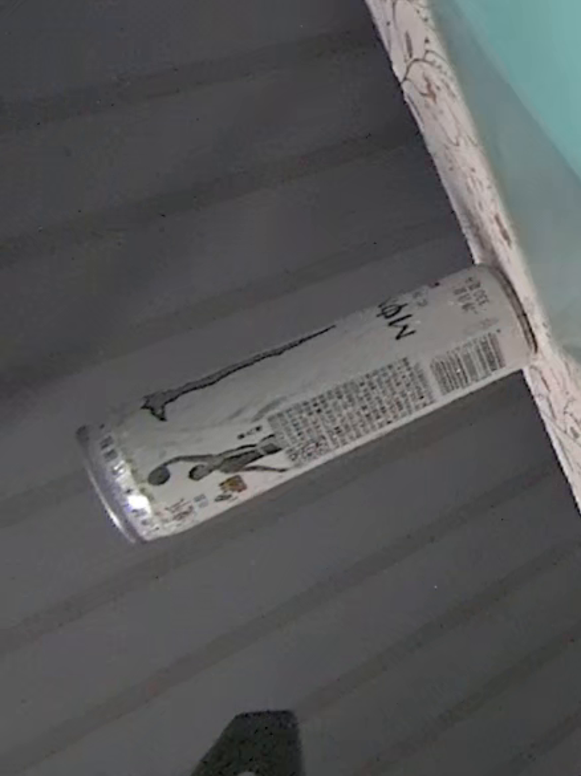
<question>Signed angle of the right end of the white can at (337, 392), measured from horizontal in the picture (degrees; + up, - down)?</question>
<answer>25</answer>
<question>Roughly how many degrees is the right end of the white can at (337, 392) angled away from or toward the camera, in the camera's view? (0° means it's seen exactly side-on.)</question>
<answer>away by 1 degree</answer>
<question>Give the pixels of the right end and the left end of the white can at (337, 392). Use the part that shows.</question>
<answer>(520, 306) and (101, 501)</answer>
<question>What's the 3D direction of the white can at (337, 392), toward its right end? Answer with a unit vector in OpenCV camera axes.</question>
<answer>(0.90, -0.44, 0.00)</answer>
